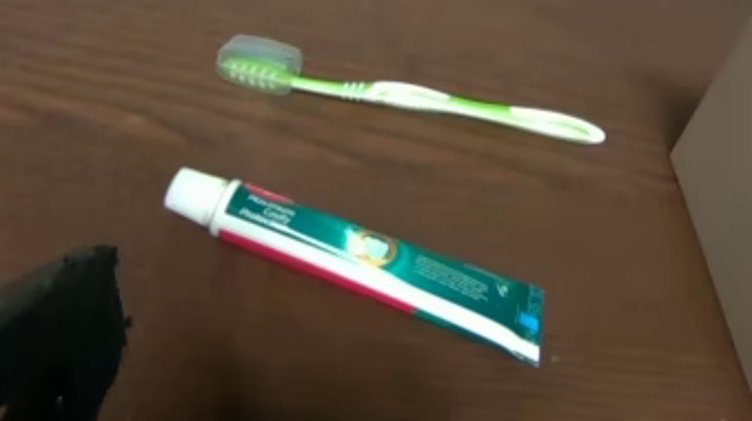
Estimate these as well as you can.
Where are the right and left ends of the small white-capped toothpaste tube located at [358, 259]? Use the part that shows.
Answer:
[547, 332] and [169, 186]
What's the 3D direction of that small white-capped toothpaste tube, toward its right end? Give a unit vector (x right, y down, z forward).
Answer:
x=0.93, y=0.36, z=-0.01
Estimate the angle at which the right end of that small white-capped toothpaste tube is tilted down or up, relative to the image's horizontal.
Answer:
down by 21°
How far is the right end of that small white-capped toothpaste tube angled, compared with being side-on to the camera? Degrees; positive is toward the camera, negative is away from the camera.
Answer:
1
